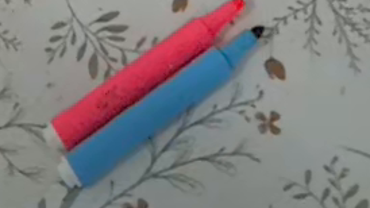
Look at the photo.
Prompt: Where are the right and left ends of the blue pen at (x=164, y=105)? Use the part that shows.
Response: (x=263, y=31) and (x=66, y=178)

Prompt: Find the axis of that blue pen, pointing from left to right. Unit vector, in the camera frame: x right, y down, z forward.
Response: x=0.80, y=-0.58, z=0.15

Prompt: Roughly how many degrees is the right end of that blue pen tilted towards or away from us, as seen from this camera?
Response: away from us by 8 degrees

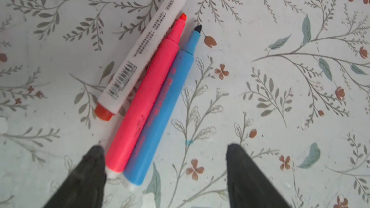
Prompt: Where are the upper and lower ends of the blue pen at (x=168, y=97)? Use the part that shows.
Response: (x=198, y=24) and (x=131, y=183)

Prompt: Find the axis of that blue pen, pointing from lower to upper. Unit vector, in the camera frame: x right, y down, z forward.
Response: x=0.41, y=-0.91, z=0.03

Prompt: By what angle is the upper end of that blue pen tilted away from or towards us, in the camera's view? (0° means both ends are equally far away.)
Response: away from us by 2 degrees

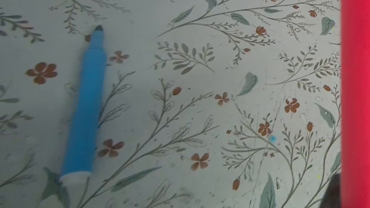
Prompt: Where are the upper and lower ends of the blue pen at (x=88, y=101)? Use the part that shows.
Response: (x=100, y=25) and (x=75, y=185)

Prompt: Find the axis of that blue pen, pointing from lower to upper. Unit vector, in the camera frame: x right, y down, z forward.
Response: x=-0.06, y=-0.92, z=0.38

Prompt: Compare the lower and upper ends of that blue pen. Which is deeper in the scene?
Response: the upper end

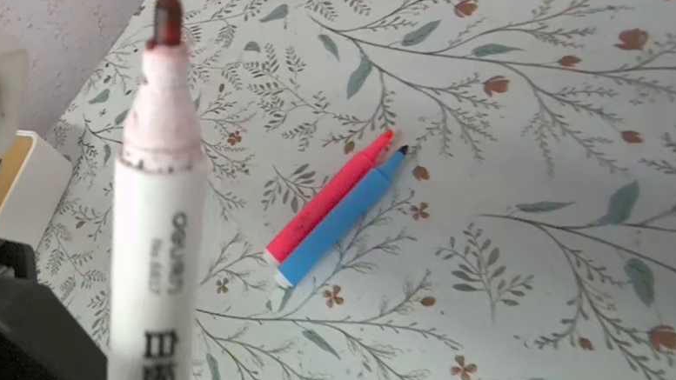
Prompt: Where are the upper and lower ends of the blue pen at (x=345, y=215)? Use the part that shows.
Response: (x=409, y=148) and (x=284, y=279)

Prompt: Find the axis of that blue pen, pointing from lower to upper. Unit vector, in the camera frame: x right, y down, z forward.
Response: x=0.69, y=-0.71, z=0.11

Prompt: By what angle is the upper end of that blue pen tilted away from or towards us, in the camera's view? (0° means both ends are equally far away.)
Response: away from us by 6 degrees

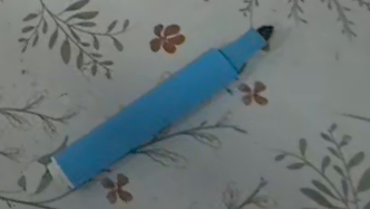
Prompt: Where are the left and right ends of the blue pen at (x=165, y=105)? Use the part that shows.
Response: (x=63, y=176) and (x=274, y=29)

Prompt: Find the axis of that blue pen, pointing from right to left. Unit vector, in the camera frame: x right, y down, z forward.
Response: x=-0.79, y=0.61, z=-0.09

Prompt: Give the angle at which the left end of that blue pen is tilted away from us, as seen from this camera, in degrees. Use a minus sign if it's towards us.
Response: -4

